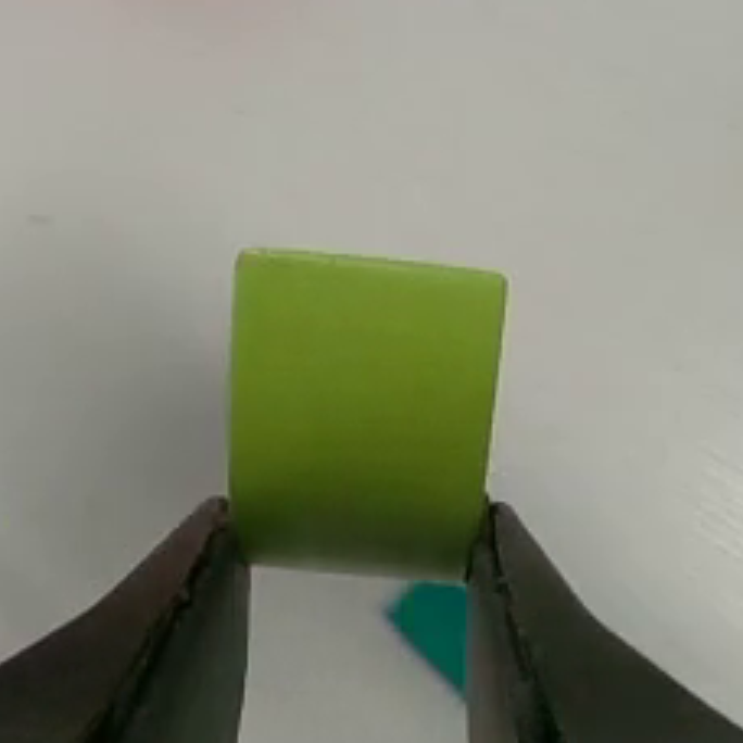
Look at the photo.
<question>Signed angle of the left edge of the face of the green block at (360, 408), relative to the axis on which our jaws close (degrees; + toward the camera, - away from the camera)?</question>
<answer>0</answer>
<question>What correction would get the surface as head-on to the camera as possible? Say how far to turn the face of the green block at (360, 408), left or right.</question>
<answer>Turn it 3° right.</answer>
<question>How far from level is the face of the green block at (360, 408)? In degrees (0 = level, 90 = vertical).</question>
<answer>46°.</answer>
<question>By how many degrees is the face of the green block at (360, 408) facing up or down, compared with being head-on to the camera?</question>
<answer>18° down.</answer>
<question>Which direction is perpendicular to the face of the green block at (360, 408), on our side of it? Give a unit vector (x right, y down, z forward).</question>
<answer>(-0.03, 0.28, -0.96)</answer>
